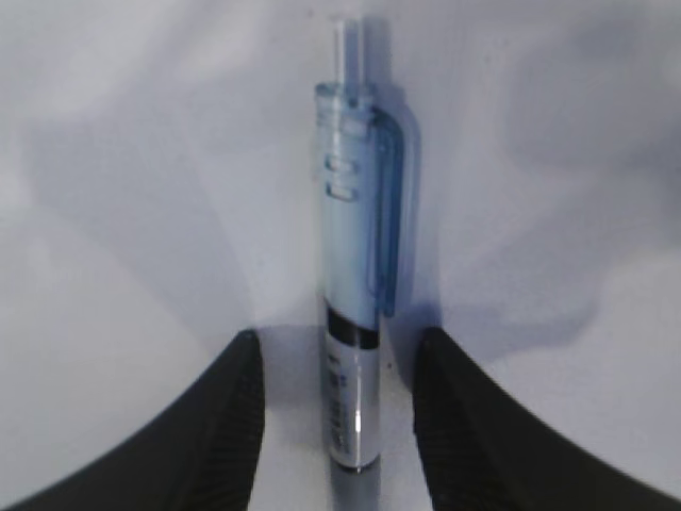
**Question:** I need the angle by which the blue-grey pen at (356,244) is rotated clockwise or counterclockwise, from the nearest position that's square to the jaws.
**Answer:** CCW by 1°

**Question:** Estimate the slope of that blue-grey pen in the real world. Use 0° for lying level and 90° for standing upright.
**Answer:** 5°

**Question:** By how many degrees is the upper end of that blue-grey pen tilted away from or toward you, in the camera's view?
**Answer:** toward by 23°

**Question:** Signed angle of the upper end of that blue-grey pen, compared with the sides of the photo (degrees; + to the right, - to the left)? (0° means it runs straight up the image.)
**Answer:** 0

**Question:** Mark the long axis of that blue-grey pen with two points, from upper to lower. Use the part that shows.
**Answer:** (355,19) and (356,472)

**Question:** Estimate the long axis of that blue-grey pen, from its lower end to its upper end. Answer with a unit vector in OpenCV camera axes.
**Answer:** (-0.01, -0.93, -0.36)

